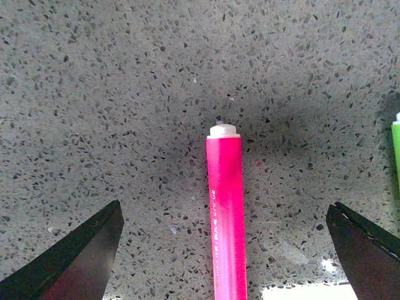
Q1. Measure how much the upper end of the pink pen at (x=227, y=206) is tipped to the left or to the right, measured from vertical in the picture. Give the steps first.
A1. Ends: upper (x=223, y=124); lower (x=230, y=299)
Result: left by 2 deg

